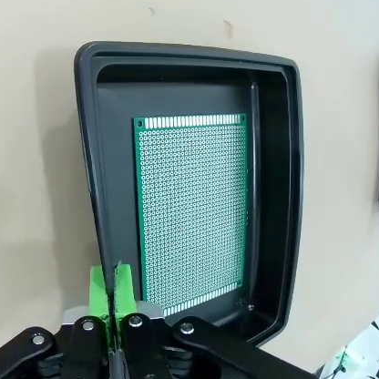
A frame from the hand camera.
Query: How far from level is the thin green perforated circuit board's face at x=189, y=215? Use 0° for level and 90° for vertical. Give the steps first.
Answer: Normal (right, down, forward): (0.54, 0.17, -0.82)
Up: (0.55, 0.22, -0.81)
Result: 3°
